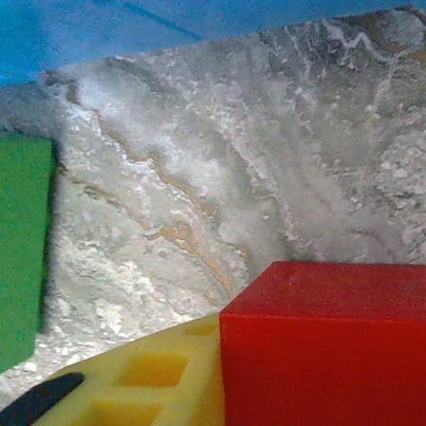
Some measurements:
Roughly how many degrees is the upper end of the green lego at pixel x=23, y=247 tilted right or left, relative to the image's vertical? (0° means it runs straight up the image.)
Right by 1°.
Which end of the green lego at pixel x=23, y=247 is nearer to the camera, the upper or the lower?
Upper.
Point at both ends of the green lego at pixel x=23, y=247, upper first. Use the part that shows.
x=26, y=135 and x=20, y=367
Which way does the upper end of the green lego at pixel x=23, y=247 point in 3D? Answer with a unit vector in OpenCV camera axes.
x=0.07, y=-0.96, z=-0.26
